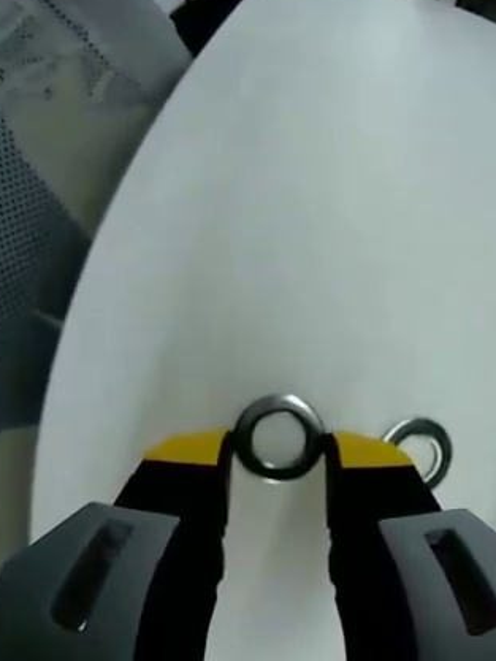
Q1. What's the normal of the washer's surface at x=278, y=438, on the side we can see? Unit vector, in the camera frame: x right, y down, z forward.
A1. x=-0.07, y=-0.17, z=-0.98

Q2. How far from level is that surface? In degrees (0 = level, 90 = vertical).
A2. 1°.

